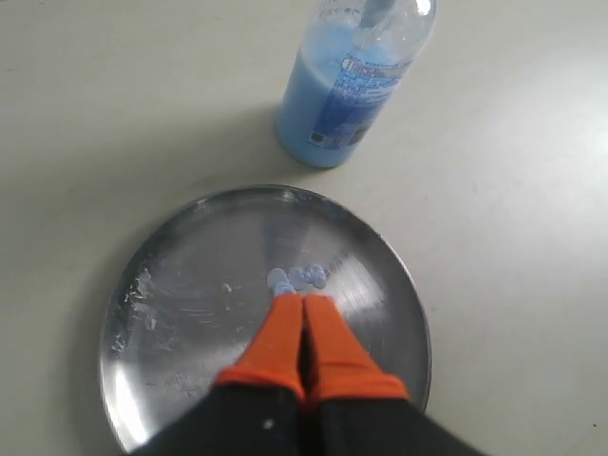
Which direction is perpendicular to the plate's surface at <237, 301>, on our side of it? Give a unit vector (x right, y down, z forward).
(0.23, -0.36, -0.90)

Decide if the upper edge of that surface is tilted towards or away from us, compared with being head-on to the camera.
away

